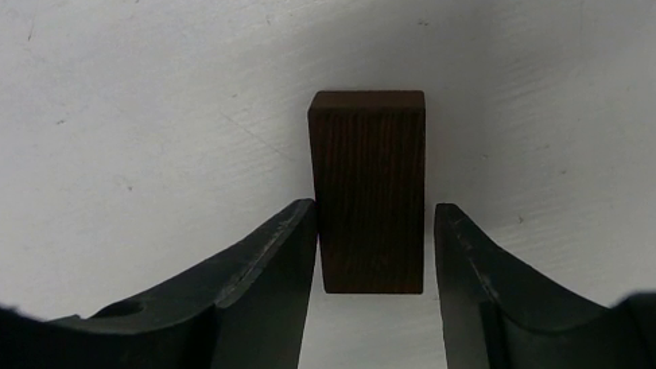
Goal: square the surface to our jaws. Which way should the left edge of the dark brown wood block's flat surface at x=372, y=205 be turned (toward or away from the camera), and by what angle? turn it 3 deg toward the camera
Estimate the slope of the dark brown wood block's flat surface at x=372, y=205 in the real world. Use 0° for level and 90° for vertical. 3 deg
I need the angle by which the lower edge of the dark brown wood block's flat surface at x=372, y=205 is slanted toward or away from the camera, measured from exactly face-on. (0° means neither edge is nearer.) 32 deg away
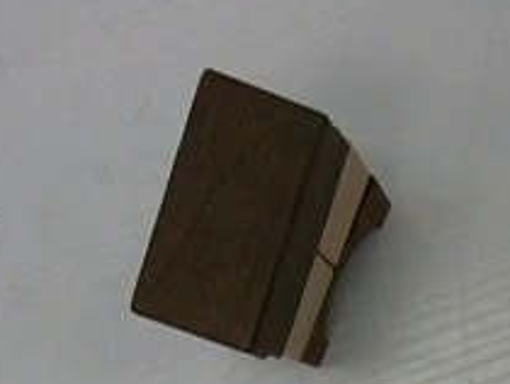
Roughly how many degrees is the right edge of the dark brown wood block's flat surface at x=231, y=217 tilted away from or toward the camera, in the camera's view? 16 deg toward
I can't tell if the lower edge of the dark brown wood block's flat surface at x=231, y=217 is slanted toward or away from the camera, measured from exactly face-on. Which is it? toward
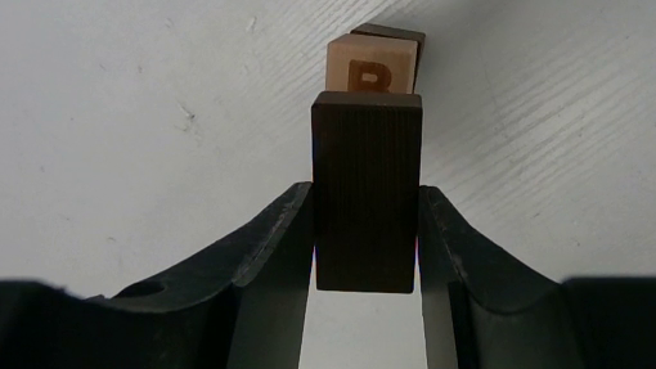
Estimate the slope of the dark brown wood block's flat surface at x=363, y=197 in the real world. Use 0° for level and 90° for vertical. 5 deg
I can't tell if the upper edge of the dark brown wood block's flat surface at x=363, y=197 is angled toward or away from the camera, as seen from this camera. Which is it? toward
